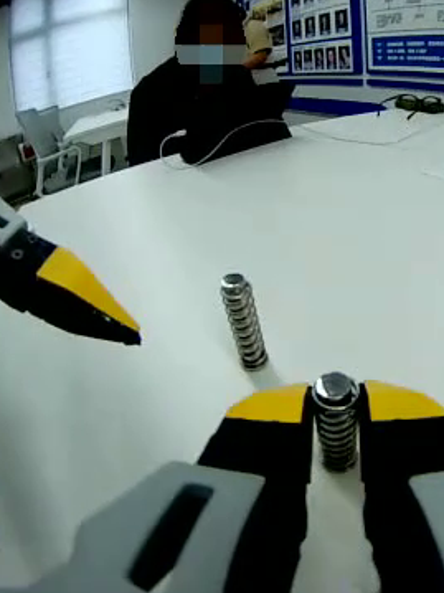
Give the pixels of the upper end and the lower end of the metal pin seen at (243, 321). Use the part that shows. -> (231, 273) and (257, 368)
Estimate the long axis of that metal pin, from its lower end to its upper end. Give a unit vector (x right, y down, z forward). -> [-0.21, -0.79, -0.58]
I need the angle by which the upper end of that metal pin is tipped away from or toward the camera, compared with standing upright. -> 0 degrees.
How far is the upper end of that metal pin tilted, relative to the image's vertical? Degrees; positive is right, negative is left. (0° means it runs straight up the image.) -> -15
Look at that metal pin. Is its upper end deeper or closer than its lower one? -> Closer.
